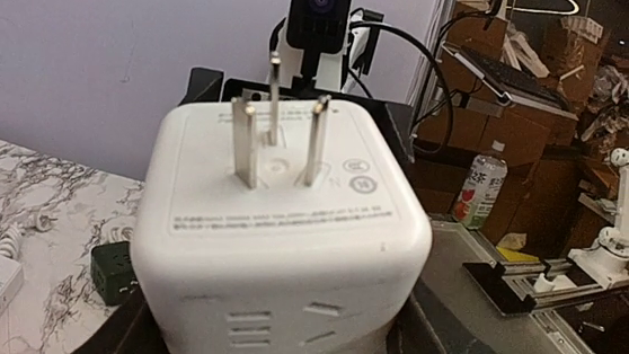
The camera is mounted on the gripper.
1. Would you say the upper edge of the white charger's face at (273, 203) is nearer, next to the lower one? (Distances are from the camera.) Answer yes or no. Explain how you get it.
Normal (right, down, forward): (0.09, -0.71, -0.70)
Result: No.
